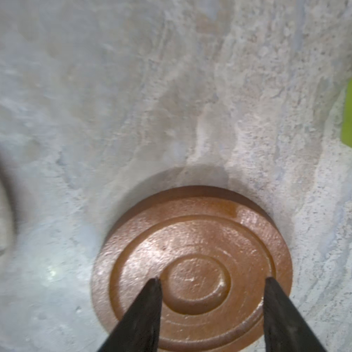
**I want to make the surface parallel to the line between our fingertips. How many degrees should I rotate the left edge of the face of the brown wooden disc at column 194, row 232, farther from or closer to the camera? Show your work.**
Normal (right, down, forward): (-0.04, 0.40, -0.92)
Line between the fingertips: (0.99, 0.01, -0.14)
Result: turn it farther from the camera by 6 degrees

